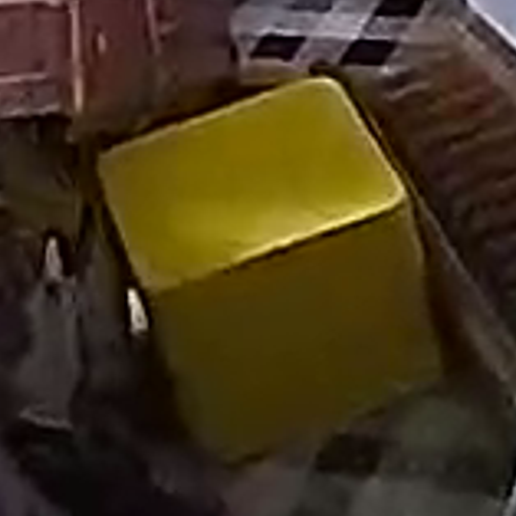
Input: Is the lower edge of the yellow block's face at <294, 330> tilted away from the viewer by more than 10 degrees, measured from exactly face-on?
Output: Yes
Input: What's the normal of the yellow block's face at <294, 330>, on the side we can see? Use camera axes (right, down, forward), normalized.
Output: (0.21, 0.51, -0.83)
